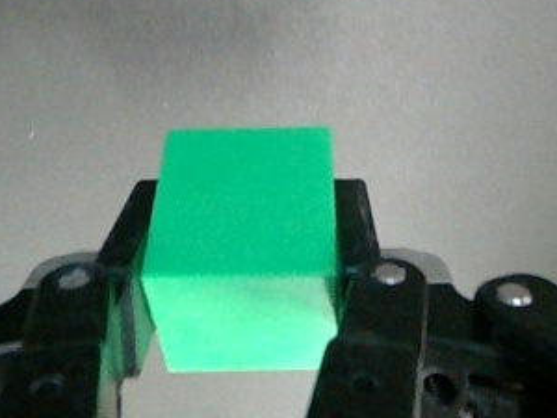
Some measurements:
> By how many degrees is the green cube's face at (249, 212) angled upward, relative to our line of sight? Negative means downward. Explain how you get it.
Normal (right, down, forward): (-0.03, -0.61, -0.79)
Result: 38
